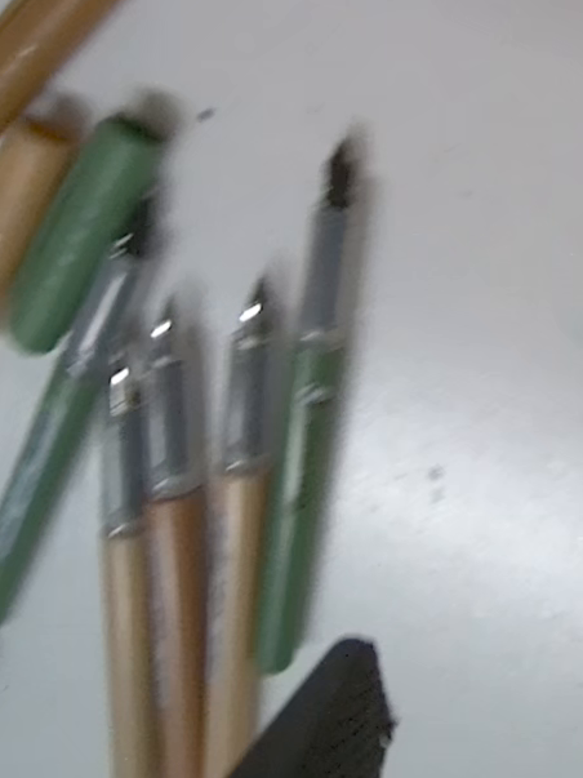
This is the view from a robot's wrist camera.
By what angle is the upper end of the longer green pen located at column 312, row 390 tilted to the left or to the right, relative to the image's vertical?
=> Right by 7 degrees
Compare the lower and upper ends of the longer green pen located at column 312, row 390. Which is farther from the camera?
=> Lower
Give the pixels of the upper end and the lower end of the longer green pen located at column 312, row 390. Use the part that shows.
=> column 343, row 140 and column 278, row 673
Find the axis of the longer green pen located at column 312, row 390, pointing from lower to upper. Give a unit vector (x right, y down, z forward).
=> (0.08, -0.93, -0.36)
